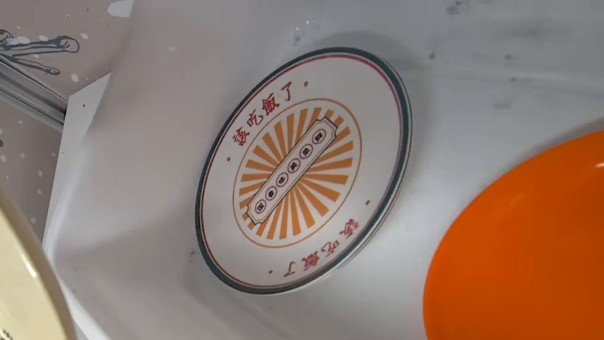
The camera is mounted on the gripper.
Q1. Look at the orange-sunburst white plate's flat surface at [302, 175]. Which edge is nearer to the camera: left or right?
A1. right

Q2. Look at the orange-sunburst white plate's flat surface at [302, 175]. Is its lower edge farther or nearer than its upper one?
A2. nearer

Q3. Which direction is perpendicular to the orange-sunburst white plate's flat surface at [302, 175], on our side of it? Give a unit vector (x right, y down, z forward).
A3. x=-0.52, y=-0.38, z=-0.77

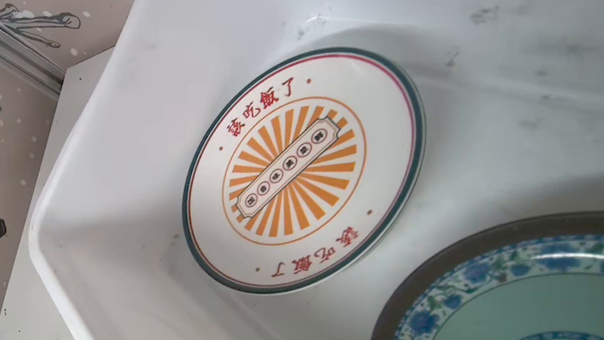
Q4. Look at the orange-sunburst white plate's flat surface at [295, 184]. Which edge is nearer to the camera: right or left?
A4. right

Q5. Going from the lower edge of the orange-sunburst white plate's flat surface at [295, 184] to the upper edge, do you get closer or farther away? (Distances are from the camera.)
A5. farther away

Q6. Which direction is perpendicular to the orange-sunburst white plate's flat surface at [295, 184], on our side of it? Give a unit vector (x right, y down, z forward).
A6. x=-0.45, y=-0.39, z=-0.80

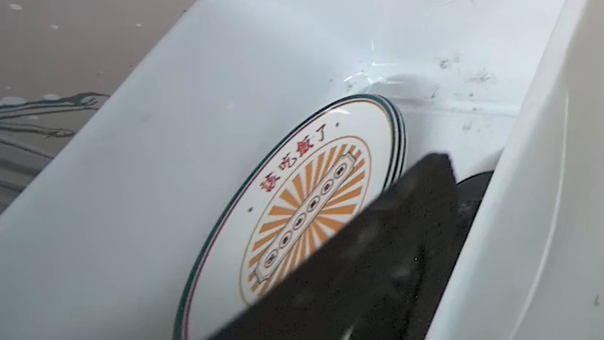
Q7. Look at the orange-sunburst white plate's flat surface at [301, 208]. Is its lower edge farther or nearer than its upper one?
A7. nearer

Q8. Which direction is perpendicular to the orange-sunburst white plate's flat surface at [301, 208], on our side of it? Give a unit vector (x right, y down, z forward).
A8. x=-0.75, y=-0.40, z=-0.52

